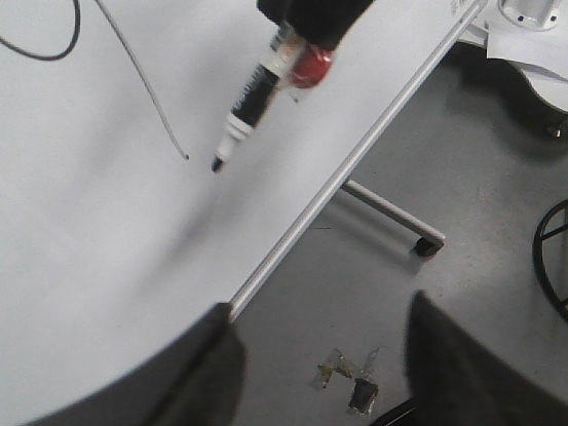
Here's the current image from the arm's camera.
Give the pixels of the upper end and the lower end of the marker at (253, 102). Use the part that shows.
(295, 30) and (212, 170)
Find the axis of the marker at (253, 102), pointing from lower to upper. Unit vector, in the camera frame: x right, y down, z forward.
(0.53, -0.82, -0.23)
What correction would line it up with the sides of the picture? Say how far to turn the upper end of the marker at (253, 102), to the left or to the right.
Turn it 31 degrees to the left.
